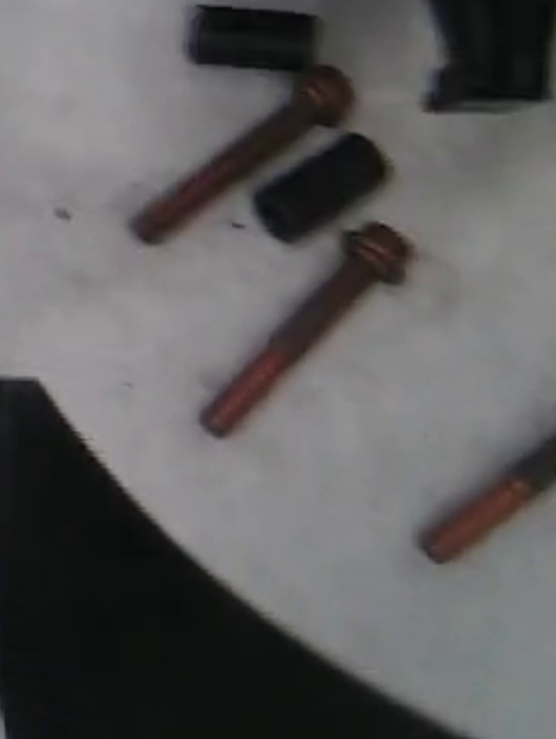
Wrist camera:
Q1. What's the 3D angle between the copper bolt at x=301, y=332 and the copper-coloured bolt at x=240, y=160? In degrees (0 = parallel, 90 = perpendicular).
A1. 8°

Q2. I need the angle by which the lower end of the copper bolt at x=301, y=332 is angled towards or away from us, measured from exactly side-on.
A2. towards by 17°

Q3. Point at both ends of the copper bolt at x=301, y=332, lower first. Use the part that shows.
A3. x=209, y=431 and x=397, y=231

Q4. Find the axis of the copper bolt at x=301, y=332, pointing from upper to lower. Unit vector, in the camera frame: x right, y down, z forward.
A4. x=-0.65, y=0.72, z=-0.25

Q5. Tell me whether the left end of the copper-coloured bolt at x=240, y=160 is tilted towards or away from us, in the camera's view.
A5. towards

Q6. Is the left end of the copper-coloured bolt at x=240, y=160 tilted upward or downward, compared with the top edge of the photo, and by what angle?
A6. down by 36°

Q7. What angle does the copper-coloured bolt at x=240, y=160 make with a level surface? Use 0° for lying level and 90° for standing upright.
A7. 2°

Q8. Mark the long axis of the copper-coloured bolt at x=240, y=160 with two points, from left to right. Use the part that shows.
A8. x=137, y=236 and x=348, y=80

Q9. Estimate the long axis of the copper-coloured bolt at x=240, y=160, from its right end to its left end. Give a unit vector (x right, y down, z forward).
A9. x=-0.75, y=0.61, z=-0.25

